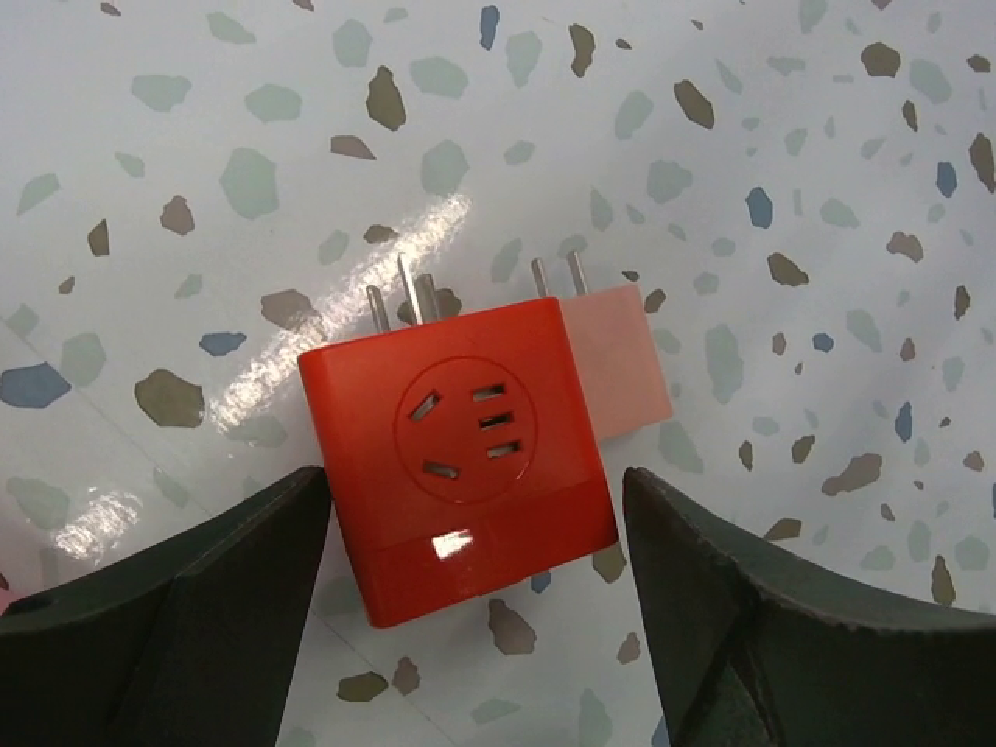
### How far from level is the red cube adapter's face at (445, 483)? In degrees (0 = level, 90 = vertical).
2 degrees

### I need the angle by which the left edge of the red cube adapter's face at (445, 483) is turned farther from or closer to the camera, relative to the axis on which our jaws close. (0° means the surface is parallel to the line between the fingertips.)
closer by 15 degrees

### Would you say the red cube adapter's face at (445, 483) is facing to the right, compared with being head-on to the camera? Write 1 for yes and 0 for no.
1

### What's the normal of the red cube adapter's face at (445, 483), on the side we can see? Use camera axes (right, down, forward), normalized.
(0.26, -0.06, -0.96)

